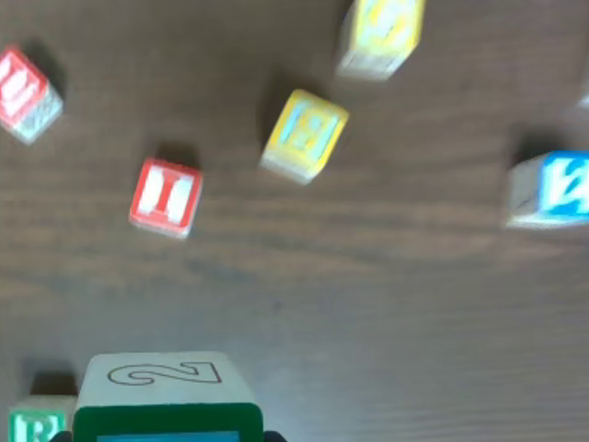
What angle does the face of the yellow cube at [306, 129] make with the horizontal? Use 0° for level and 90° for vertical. 0 degrees
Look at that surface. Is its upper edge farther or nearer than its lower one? Farther
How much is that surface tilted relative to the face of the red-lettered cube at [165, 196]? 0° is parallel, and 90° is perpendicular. 2 degrees
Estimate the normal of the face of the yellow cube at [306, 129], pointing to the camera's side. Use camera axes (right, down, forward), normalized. [0.17, -0.10, -0.98]
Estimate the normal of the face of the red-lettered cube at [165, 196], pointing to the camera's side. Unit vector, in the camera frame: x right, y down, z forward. [0.13, -0.09, -0.99]
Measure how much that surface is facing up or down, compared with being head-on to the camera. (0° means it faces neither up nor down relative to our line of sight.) 8 degrees up
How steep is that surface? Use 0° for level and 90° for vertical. 2 degrees
